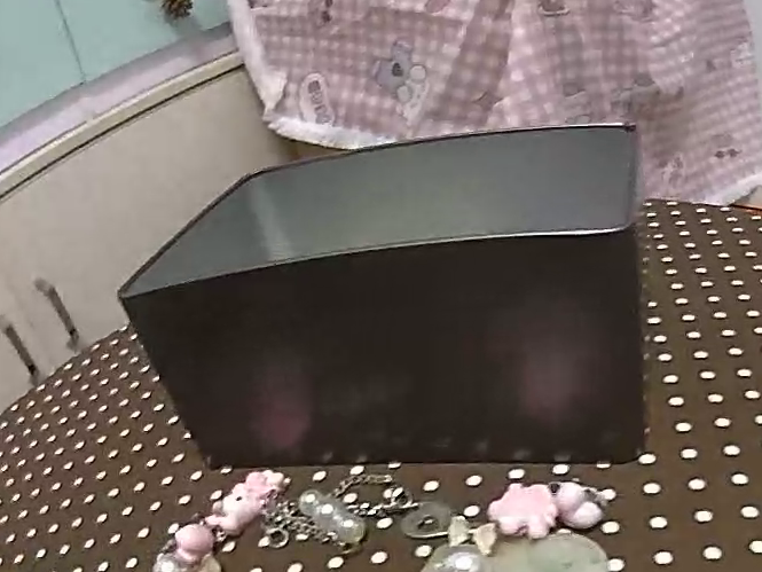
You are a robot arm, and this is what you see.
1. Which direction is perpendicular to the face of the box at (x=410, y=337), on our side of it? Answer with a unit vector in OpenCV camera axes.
[-0.29, 0.49, -0.82]
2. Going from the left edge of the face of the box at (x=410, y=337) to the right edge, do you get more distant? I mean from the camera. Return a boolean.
false
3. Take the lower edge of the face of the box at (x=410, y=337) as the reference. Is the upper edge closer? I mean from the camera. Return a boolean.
true
